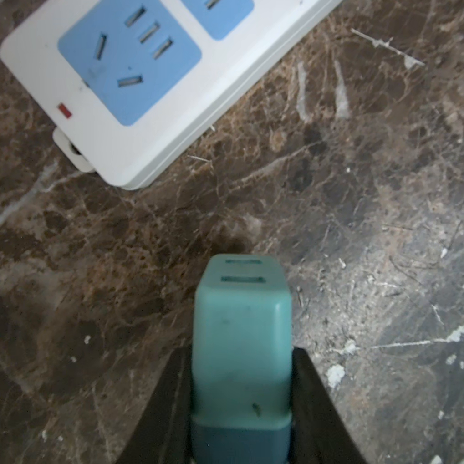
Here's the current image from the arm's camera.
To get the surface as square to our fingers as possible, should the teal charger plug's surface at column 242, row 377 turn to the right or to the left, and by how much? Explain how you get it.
Normal (right, down, forward): [-0.04, 0.11, -0.99]
Fingers: [0.02, -0.56, 0.83]
Result: Turn it right by 1 deg.
